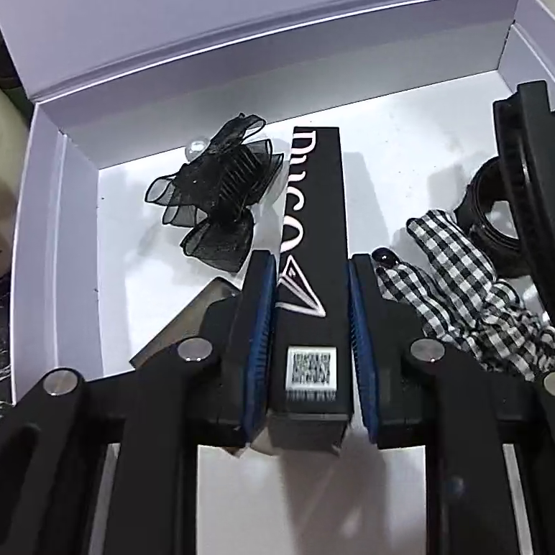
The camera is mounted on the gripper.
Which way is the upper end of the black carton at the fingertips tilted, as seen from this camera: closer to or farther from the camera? farther from the camera
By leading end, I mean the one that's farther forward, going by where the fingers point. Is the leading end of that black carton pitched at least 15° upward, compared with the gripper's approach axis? yes
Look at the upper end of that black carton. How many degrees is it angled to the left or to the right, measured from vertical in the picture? to the right by 1°
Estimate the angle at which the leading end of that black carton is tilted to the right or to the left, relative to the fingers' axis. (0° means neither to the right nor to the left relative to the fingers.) to the right by 2°
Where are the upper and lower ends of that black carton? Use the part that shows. 316,127 and 312,450
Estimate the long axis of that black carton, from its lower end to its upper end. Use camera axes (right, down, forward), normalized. x=0.07, y=-0.82, z=0.57
